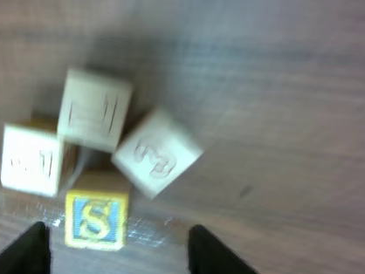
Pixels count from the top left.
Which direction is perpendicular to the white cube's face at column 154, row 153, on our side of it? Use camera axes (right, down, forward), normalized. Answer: [0.11, 0.23, -0.97]
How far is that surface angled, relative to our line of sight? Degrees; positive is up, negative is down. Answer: -17
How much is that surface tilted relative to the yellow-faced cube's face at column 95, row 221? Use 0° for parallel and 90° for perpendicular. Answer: 3°
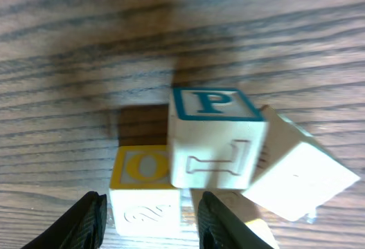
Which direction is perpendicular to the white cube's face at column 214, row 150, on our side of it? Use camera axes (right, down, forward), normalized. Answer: [0.12, 0.49, -0.86]
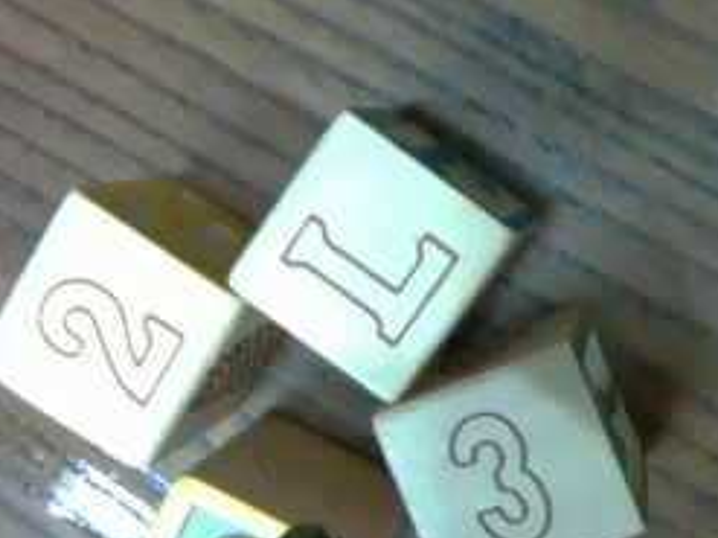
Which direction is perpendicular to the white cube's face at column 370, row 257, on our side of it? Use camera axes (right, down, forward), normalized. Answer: [-0.29, 0.14, -0.95]
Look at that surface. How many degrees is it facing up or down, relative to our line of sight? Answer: down by 8°
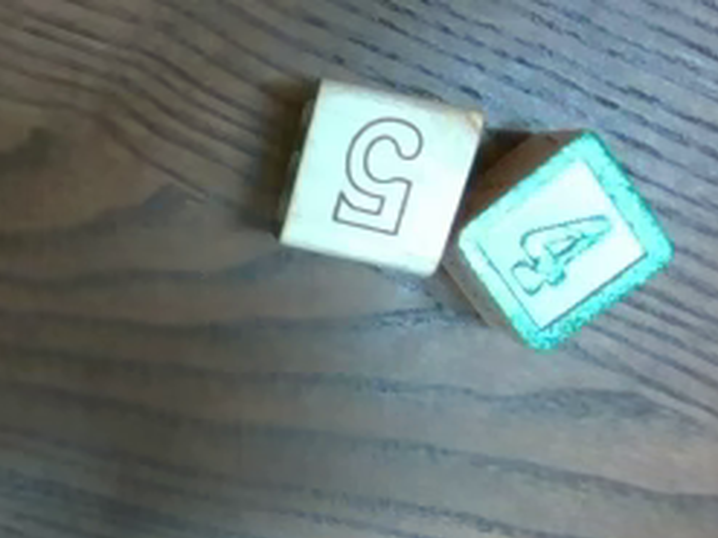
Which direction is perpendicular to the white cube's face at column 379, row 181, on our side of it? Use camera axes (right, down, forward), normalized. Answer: [0.13, 0.15, -0.98]
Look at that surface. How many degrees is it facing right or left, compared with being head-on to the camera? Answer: right by 8°
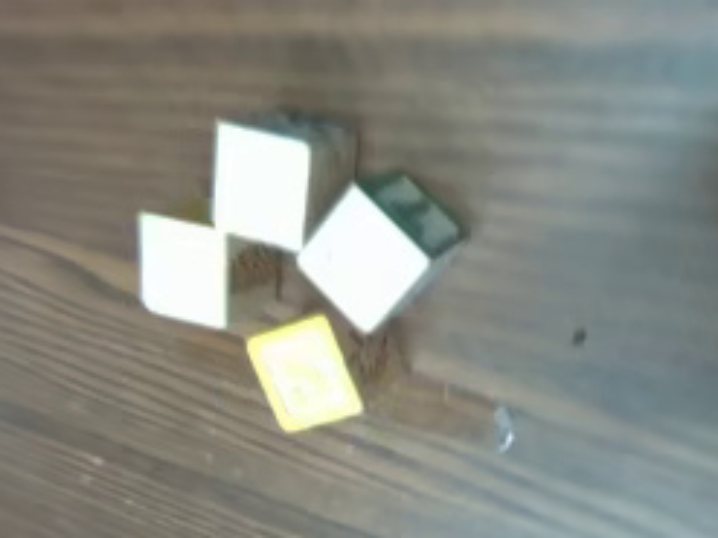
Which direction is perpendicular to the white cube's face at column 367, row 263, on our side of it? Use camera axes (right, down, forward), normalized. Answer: [-0.46, 0.26, -0.85]
